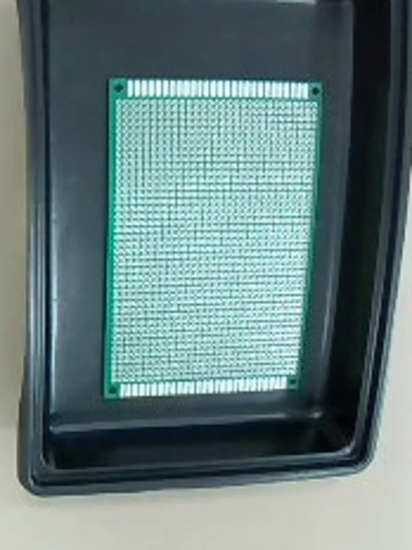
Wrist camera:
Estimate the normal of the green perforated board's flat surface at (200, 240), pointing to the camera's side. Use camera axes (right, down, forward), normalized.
x=0.28, y=0.29, z=-0.91
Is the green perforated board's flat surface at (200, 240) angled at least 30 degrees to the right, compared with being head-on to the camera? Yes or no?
no
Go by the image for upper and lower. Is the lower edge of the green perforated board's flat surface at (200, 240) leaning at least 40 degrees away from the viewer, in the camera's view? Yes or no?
no
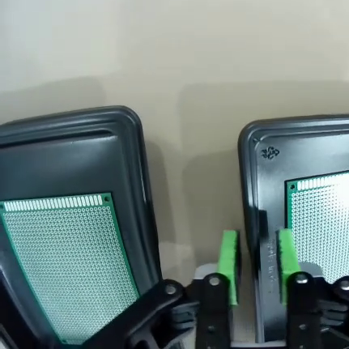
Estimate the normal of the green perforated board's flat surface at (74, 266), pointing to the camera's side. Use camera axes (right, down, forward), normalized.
x=-0.02, y=0.32, z=-0.95
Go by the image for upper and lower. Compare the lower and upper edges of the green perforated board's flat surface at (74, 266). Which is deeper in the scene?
the lower edge
